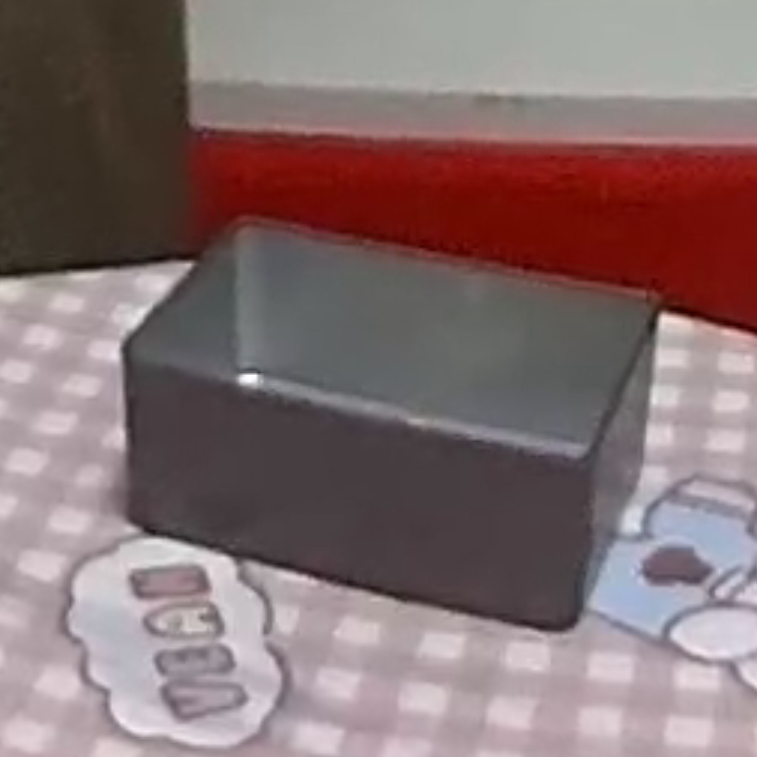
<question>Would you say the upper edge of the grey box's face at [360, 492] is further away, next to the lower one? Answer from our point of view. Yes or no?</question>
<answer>No</answer>
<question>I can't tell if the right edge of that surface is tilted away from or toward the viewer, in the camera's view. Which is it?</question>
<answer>Toward</answer>
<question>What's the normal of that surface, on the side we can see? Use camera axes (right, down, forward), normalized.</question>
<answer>[-0.34, 0.52, -0.79]</answer>
